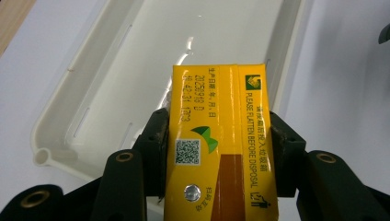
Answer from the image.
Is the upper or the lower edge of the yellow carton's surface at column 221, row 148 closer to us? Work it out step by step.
Normal (right, down, forward): [-0.02, -0.33, -0.94]
Result: Lower
